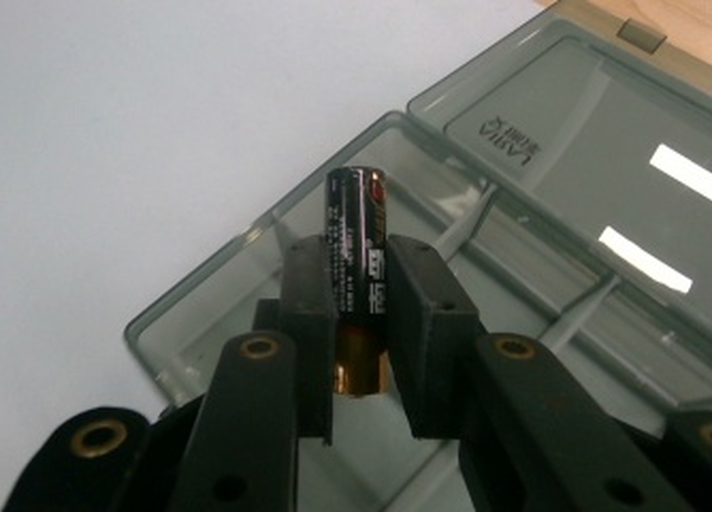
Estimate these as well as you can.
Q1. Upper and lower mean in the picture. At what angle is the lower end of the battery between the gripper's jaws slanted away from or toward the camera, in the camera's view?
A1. 10° toward

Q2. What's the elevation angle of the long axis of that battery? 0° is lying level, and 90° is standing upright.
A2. 11°

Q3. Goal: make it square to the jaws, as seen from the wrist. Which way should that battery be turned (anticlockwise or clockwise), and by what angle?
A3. Turn it 1° clockwise

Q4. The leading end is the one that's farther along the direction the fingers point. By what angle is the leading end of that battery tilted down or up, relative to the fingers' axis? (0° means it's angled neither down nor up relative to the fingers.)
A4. 59° up

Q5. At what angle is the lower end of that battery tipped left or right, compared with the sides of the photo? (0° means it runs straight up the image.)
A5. 2° right

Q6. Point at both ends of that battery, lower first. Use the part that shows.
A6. (363,395) and (355,166)

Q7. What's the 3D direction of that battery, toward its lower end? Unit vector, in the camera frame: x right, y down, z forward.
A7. [0.03, 0.97, -0.22]

